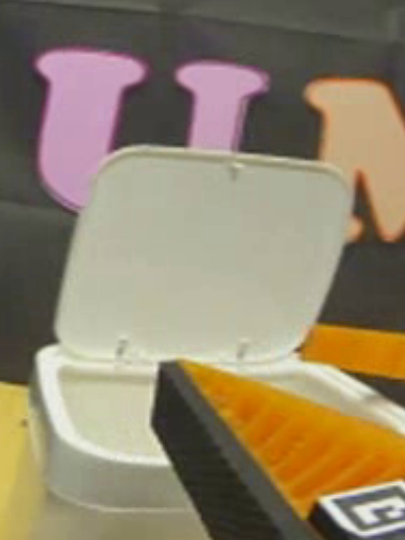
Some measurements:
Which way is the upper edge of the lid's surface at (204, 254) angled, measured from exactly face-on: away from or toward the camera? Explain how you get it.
Normal (right, down, forward): [0.32, 0.42, -0.85]
Result: Toward the camera
